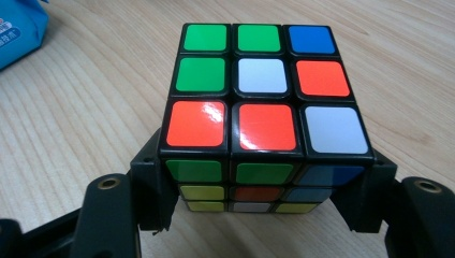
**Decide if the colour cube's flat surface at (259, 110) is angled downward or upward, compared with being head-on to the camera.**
Up

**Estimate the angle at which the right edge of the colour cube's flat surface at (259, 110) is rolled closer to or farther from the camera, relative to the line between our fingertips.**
1° farther

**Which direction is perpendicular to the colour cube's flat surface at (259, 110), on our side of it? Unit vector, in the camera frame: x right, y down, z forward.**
[0.02, -0.52, -0.86]

